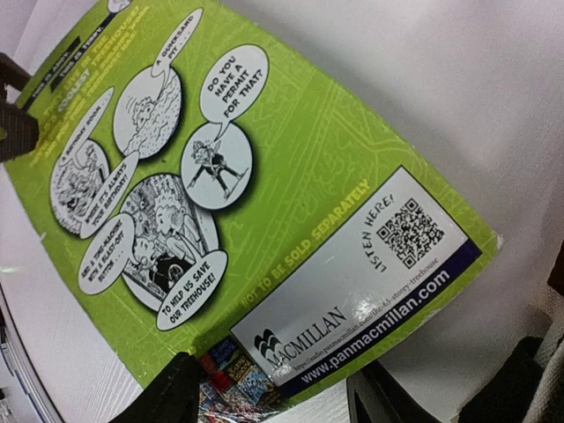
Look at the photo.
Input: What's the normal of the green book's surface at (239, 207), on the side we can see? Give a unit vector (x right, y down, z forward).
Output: x=-0.31, y=-0.01, z=-0.95
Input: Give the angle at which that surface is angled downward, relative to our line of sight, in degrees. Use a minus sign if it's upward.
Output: -1
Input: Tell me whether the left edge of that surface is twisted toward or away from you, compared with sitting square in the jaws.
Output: Away from me.
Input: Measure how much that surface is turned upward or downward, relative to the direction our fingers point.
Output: Upward by 27 degrees.
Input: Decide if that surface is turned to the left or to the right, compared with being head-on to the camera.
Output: To the left.
